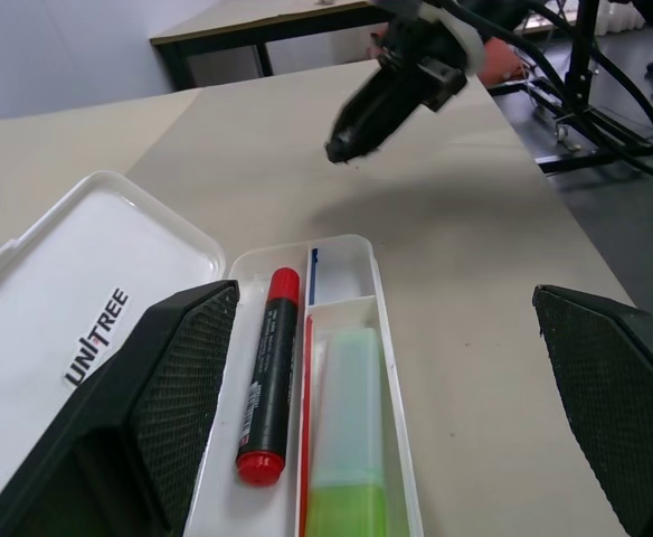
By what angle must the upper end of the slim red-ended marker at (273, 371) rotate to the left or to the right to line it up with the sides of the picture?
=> turn it 7° left
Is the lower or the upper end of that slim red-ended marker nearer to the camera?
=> lower
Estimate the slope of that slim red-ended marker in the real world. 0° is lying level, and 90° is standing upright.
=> 1°
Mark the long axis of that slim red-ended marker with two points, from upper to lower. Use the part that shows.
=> (285, 267) and (259, 486)
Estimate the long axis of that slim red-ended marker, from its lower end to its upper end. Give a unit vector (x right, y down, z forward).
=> (-0.01, -0.57, 0.82)
